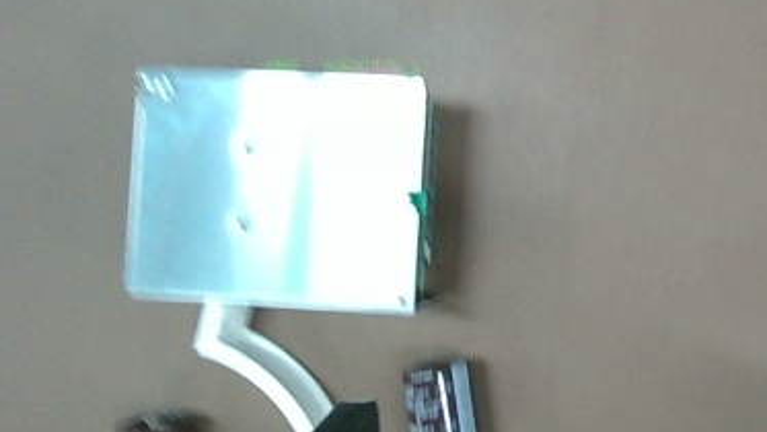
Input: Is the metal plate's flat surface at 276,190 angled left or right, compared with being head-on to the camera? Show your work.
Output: Normal (right, down, forward): x=-0.39, y=0.04, z=-0.92
Result: Left
